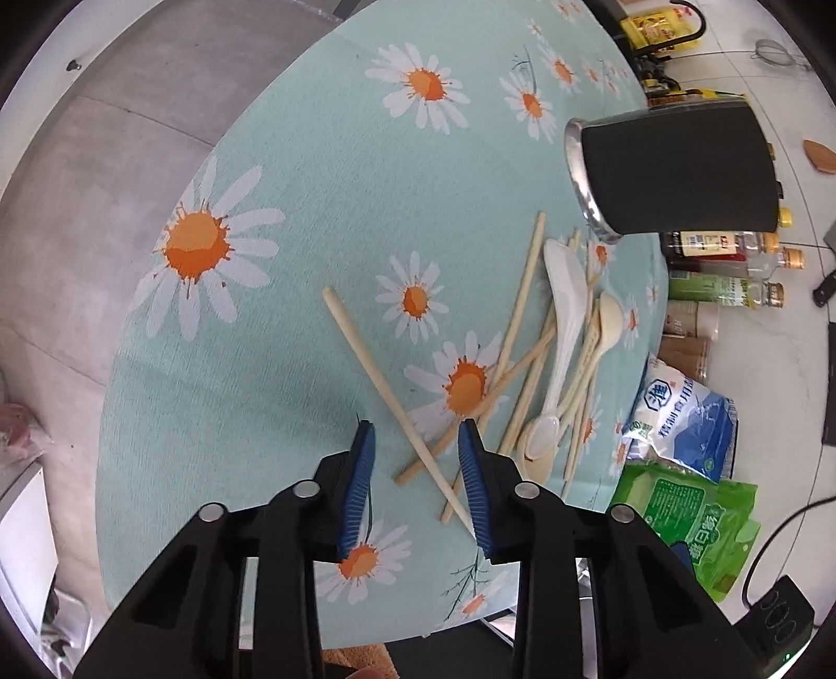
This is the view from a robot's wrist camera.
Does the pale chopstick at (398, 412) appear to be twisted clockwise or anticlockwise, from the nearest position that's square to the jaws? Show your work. Ends: lower (475, 532); upper (326, 287)
Axis, upper to lower (right, down, forward): [0.44, 0.85, 0.27]
Fingers: [0.00, -0.23, 0.97]
Result: Anticlockwise
